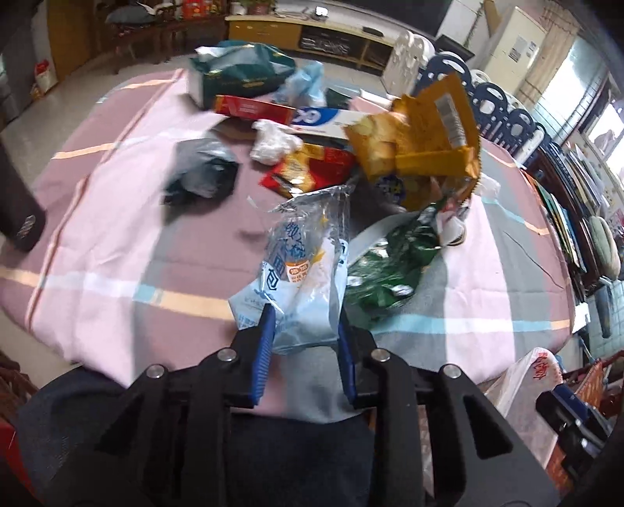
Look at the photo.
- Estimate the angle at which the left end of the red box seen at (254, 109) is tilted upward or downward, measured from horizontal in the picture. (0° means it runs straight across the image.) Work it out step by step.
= Ends: left (214, 104); right (294, 117)
Result: 9 deg up
